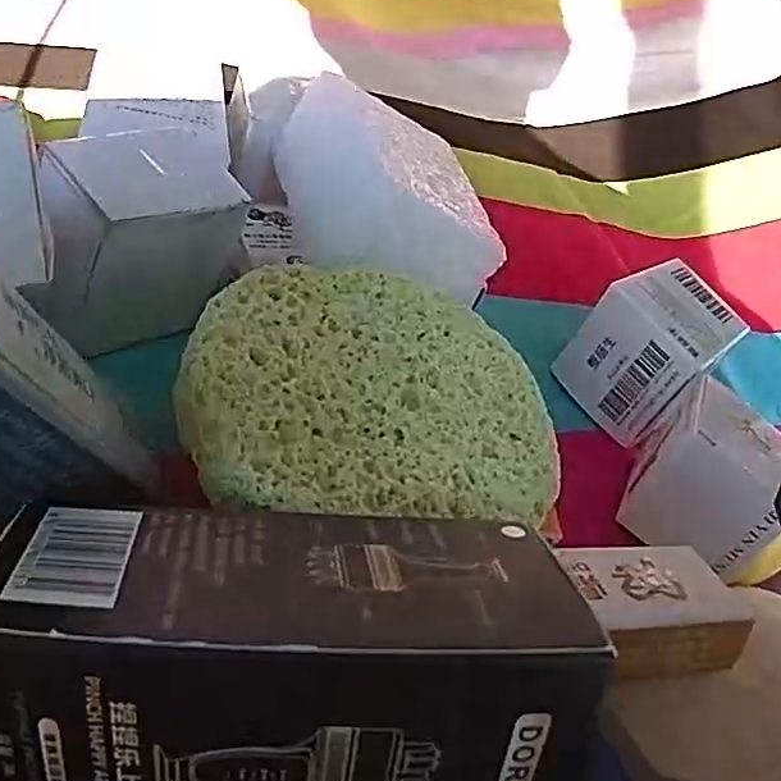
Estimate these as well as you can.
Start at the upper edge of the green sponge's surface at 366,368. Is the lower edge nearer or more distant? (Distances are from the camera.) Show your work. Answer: Normal (right, down, forward): [0.40, -0.55, -0.74]
Result: Nearer.
